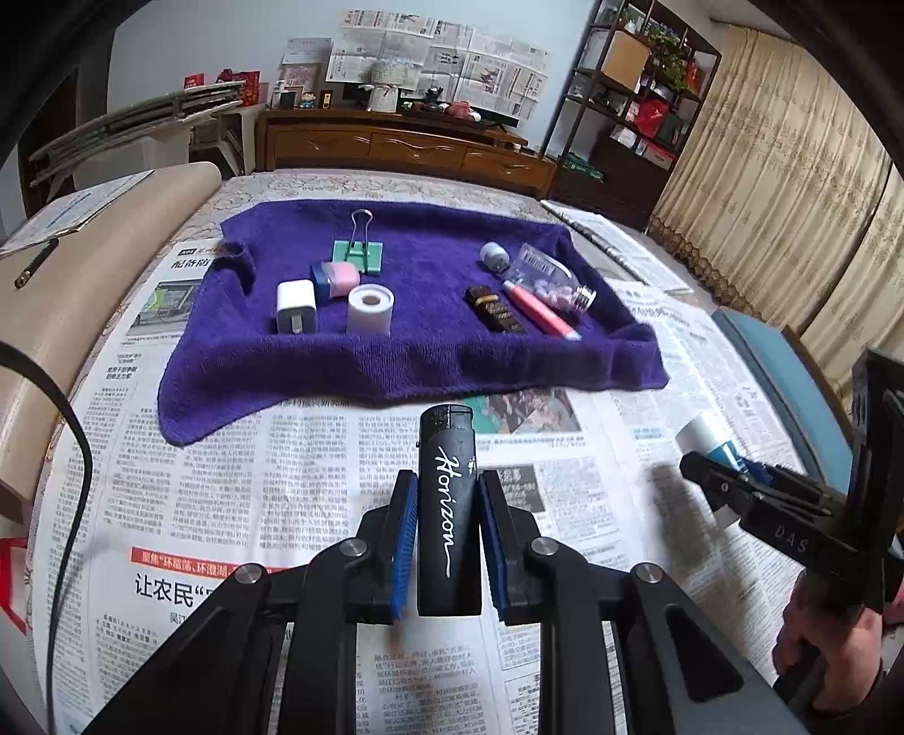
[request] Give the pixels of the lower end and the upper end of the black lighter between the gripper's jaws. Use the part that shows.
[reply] 449,616 and 449,403
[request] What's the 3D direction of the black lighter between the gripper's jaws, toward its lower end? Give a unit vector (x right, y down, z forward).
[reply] (0.00, 0.82, -0.57)
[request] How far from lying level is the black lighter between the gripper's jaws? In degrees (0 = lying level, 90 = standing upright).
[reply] 9 degrees.
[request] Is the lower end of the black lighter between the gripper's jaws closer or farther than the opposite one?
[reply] Closer.
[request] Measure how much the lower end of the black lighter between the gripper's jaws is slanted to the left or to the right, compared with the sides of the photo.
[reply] 0 degrees.
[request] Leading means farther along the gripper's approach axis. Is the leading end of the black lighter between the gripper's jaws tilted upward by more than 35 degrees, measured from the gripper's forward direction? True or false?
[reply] True.
